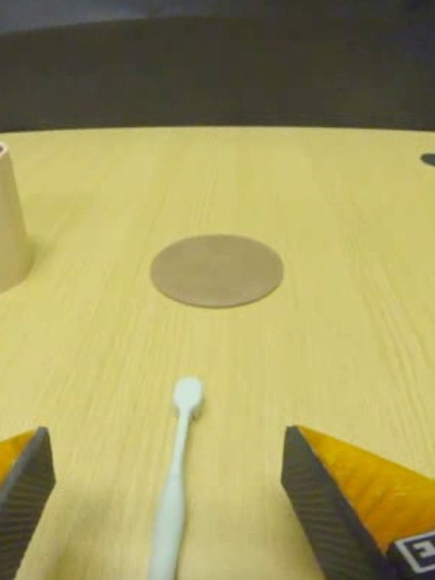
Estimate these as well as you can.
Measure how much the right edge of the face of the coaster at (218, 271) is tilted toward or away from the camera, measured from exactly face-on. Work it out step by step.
Normal (right, down, forward): [0.01, -0.80, -0.61]
Result: 1 degree away
